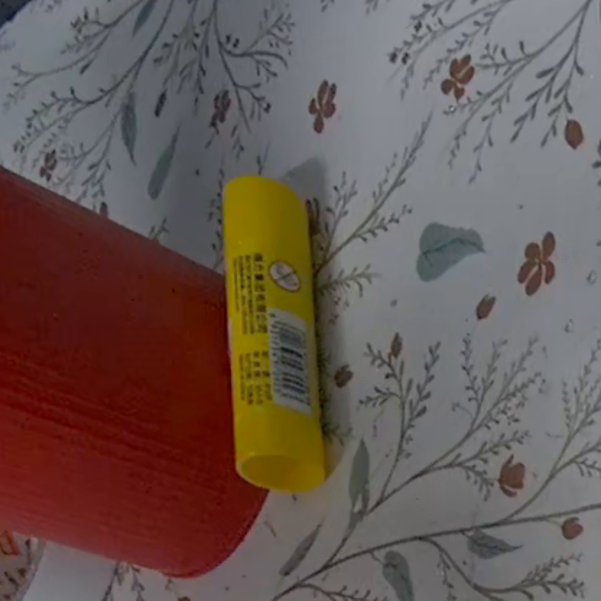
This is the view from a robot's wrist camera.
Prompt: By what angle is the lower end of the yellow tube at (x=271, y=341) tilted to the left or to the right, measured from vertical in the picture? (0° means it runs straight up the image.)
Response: to the right by 4°

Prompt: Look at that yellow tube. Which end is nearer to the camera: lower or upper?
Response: the lower end

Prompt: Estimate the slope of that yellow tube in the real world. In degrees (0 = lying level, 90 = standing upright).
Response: 1°

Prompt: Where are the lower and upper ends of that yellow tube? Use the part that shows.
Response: (x=281, y=491) and (x=261, y=177)

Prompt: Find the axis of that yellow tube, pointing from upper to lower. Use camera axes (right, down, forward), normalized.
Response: (-0.04, 0.82, -0.57)

